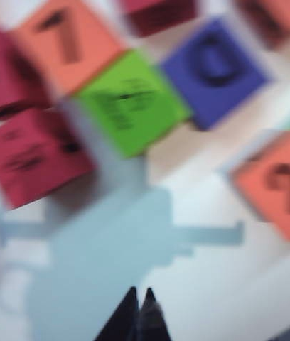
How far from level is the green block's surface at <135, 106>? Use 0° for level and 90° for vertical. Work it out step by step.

Normal (right, down, forward): (-0.17, 0.13, -0.98)
Up: (-0.18, 0.12, -0.98)
Result: 1°

